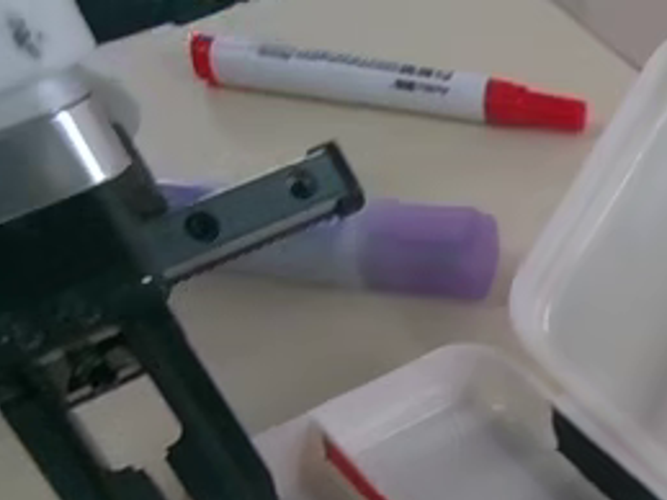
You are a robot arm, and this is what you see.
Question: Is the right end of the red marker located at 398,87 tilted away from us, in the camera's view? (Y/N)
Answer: N

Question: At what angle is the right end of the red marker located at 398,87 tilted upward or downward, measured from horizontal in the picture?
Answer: down by 8°

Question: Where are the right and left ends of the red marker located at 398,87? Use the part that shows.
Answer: 585,114 and 192,57

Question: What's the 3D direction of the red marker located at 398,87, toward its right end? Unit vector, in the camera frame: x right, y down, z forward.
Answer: (0.93, 0.09, -0.35)

